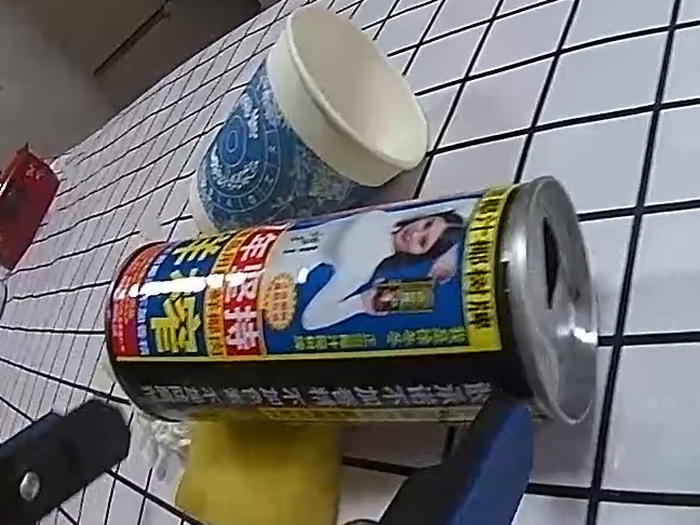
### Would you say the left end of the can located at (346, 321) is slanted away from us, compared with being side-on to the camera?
Yes

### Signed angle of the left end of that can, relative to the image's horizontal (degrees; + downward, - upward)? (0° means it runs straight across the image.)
9

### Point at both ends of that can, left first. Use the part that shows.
(108, 357) and (591, 281)

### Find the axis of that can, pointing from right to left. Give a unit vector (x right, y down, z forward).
x=-0.84, y=0.16, z=0.52

